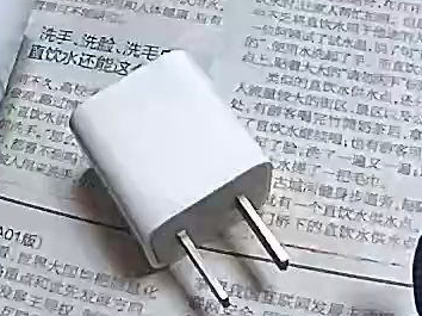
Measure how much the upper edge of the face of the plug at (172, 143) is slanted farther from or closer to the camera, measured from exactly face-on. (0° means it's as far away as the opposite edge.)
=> 25° farther from the camera
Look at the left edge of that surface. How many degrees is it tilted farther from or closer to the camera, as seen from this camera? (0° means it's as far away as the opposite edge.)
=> 6° farther from the camera
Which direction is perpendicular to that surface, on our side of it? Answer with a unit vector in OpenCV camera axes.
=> x=-0.04, y=-0.40, z=-0.92
